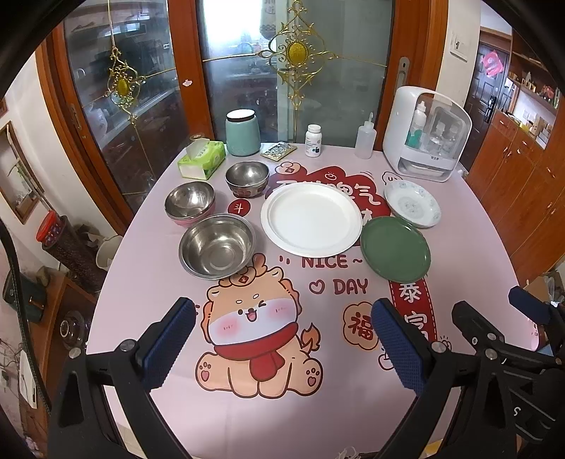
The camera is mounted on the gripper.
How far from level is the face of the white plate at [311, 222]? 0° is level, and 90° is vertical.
1 degree

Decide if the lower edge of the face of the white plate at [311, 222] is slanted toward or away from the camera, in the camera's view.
Toward

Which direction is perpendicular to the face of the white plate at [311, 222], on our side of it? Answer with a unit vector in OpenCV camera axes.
x=-0.02, y=-0.62, z=-0.78

